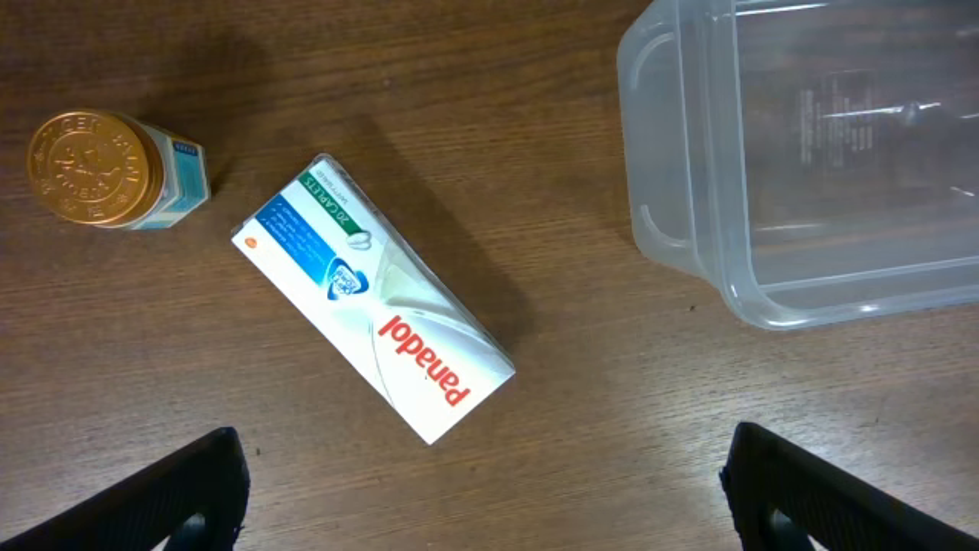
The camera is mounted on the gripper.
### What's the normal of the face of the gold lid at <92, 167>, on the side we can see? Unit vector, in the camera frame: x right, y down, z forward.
x=0.11, y=0.13, z=-0.99

